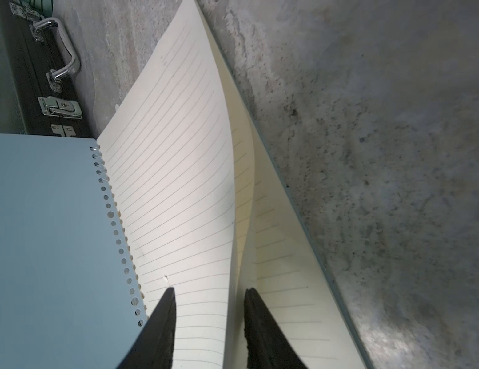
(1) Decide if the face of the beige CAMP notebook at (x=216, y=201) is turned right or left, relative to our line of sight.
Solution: Left.
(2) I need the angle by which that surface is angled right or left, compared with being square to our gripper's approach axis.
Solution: 41° left.
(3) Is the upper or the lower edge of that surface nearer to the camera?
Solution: Upper.
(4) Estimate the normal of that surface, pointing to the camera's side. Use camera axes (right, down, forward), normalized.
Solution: [-0.51, 0.08, -0.86]
